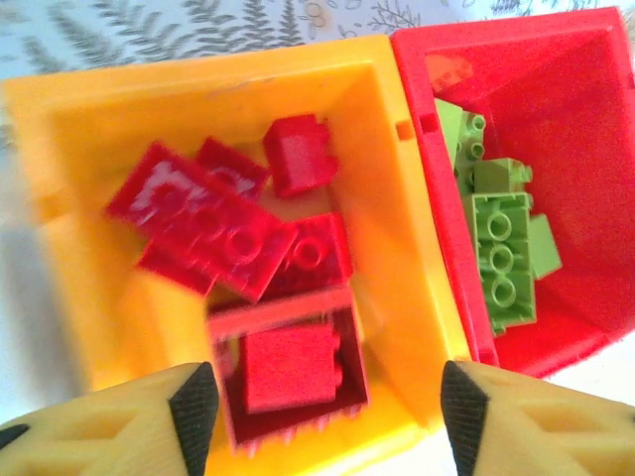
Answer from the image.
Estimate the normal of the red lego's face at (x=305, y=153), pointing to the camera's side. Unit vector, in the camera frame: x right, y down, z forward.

[0.29, 0.01, -0.96]

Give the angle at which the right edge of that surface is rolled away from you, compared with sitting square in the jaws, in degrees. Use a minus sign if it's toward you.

18

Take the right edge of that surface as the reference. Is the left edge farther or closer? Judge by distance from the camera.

Closer

